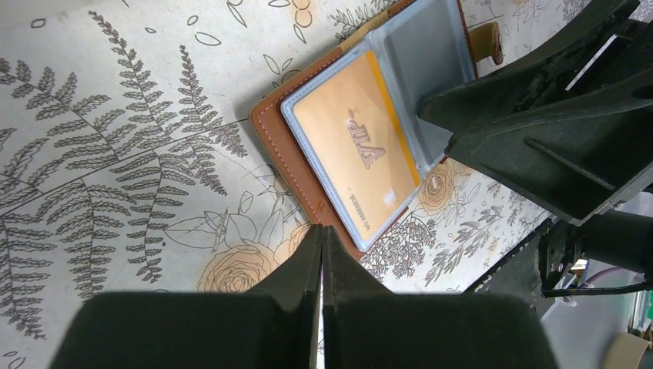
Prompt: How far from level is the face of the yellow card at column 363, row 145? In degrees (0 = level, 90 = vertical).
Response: 2 degrees

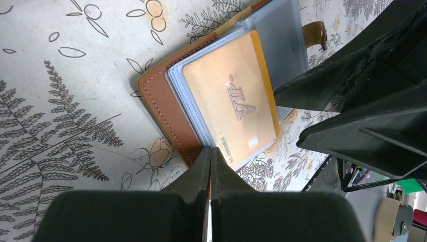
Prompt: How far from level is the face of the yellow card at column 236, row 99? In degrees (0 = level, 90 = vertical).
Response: 14 degrees

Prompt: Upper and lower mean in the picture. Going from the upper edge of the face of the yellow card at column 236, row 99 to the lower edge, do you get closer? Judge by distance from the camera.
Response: No

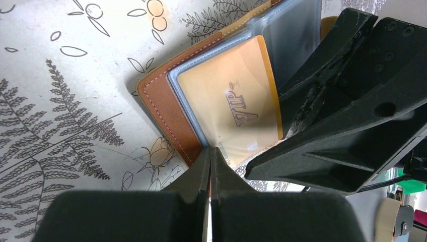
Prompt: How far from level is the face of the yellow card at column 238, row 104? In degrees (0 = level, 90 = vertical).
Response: 28 degrees

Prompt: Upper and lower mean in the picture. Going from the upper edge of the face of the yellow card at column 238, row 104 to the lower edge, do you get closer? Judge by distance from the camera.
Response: No

